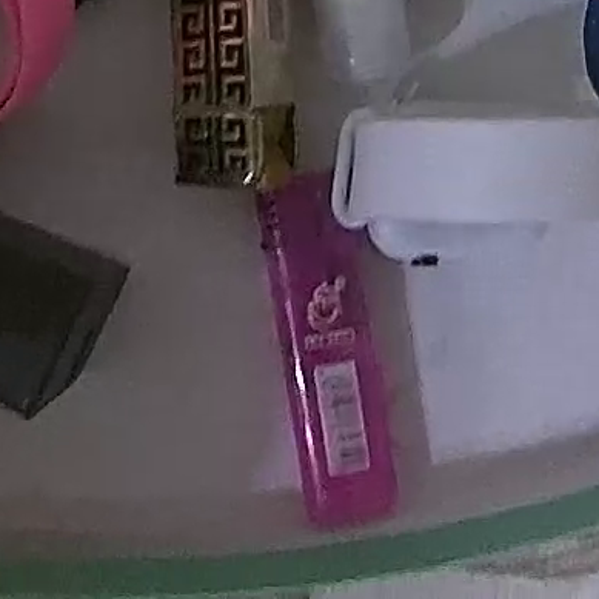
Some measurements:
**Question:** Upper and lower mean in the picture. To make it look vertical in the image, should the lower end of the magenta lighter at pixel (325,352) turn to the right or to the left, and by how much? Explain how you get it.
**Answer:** Ends: lower (363,524); upper (287,177)
Result: turn it left by 12°

